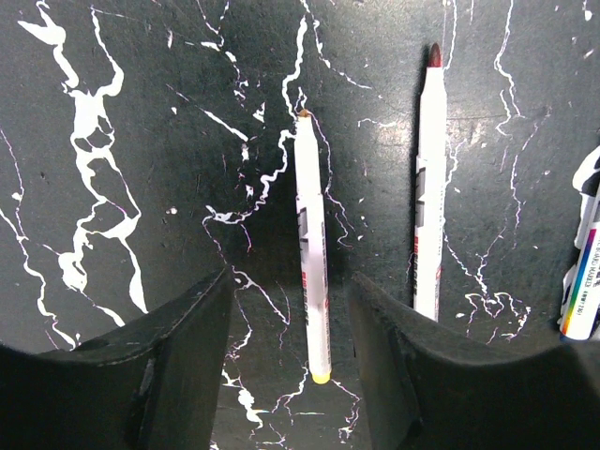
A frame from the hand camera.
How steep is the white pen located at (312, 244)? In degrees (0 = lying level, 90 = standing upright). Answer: 4 degrees
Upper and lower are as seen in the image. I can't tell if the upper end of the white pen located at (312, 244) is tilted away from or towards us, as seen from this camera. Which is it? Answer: towards us
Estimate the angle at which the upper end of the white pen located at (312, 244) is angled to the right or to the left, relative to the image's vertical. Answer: to the left by 3 degrees
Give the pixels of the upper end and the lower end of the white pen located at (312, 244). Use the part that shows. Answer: (304, 110) and (320, 384)
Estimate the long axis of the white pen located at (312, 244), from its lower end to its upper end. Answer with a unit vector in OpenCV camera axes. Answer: x=-0.06, y=-0.91, z=-0.42
